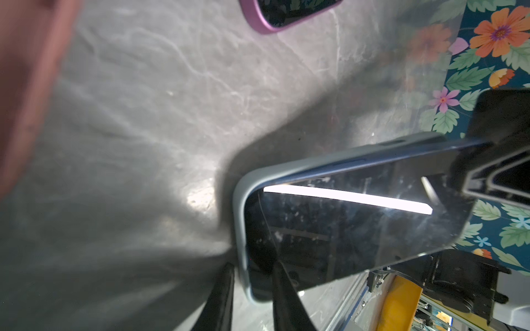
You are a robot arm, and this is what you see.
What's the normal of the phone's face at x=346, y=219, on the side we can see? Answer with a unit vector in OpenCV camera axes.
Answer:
x=0.24, y=0.31, z=-0.92
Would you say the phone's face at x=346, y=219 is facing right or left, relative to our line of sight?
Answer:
right
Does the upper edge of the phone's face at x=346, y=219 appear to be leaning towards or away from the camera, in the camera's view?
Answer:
towards
